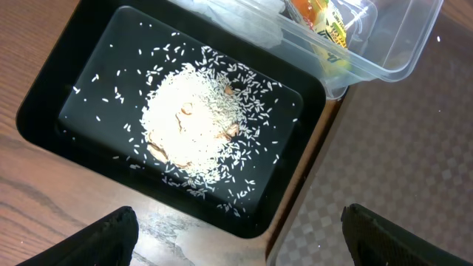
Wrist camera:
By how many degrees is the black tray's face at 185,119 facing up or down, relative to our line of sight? 5° up
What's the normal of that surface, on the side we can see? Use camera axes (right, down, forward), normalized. (0.10, -0.04, -0.99)
